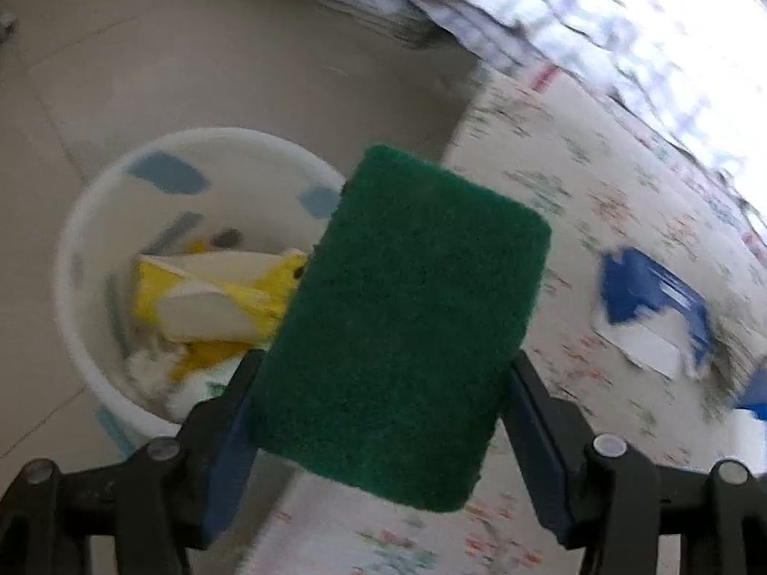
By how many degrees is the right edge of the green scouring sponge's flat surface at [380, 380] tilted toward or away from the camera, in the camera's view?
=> 6 degrees away
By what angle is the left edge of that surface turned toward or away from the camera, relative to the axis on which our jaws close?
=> 6 degrees toward
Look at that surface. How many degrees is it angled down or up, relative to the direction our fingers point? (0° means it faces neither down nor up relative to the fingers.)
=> 31 degrees up
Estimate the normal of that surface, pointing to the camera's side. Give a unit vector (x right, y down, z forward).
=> [0.11, -0.18, -0.98]
